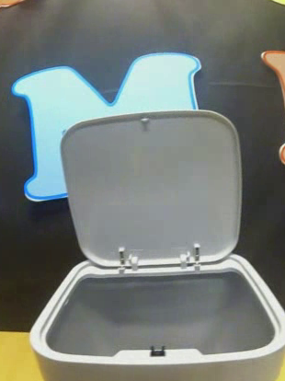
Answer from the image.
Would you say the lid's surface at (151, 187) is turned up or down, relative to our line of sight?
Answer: Down.
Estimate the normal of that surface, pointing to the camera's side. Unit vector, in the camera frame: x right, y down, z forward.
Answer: [-0.02, 0.23, -0.97]
